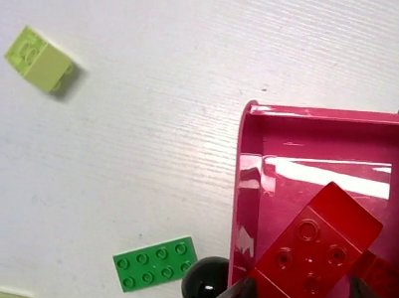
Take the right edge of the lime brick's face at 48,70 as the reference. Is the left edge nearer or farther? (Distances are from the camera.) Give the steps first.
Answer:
Normal (right, down, forward): x=0.47, y=0.47, z=-0.75
Result: nearer
